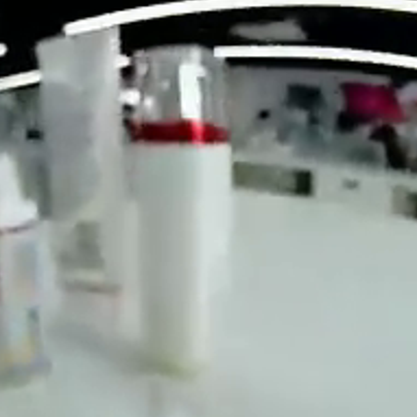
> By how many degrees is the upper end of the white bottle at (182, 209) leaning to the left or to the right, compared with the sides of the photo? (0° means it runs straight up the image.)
0 degrees
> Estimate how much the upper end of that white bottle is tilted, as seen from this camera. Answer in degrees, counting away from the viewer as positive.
-6
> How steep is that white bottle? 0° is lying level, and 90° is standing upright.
85 degrees
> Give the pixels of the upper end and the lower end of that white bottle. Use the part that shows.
(177, 46) and (178, 373)
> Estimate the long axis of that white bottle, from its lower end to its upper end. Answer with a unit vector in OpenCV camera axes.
[0.03, -1.00, -0.09]
